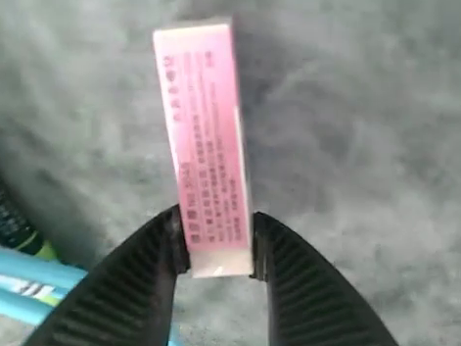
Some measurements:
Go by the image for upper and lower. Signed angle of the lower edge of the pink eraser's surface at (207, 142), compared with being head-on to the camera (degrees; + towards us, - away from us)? -22
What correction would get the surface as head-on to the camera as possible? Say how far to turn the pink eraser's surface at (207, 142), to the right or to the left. turn it 7° right
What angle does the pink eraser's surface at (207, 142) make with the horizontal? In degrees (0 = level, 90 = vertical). 3°
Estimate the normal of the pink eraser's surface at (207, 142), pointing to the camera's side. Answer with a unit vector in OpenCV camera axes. x=-0.06, y=0.44, z=-0.90
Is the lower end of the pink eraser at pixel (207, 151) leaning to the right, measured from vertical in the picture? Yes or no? yes
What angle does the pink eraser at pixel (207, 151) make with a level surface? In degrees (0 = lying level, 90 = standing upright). 3°
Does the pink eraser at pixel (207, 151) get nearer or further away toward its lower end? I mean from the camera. further away
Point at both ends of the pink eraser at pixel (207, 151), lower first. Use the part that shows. (227, 278) and (187, 22)
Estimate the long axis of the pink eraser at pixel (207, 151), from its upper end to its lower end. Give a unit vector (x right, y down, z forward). x=0.12, y=0.89, z=0.44
